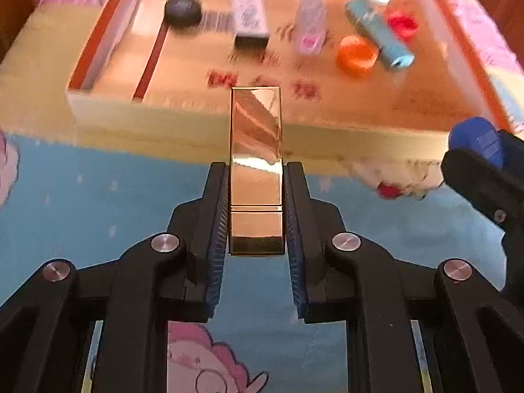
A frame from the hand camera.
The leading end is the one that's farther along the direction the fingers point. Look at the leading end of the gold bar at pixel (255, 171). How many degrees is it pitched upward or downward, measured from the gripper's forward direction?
44 degrees up

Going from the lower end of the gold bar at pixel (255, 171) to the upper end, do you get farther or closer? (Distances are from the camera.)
Farther

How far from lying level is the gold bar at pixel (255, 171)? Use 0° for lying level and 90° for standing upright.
11 degrees

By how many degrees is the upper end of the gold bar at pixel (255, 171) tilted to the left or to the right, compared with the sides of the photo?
2 degrees left

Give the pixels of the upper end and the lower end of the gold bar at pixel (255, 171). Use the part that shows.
(253, 87) and (258, 255)

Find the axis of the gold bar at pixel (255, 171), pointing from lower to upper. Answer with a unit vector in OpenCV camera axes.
[-0.03, -0.98, 0.21]

